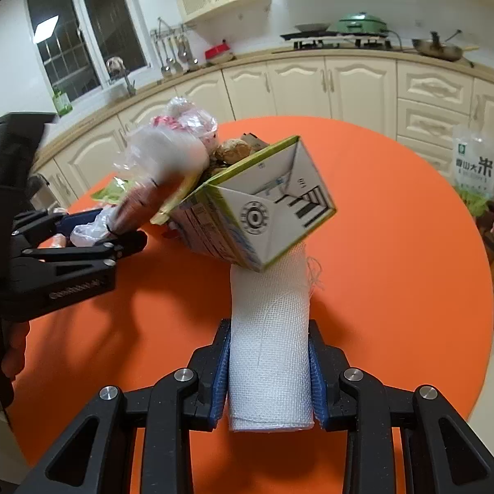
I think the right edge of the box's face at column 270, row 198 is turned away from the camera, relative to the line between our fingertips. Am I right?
Yes

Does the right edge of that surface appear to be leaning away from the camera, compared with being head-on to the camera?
Yes

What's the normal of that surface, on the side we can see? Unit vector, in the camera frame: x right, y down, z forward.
[0.48, 0.13, -0.87]

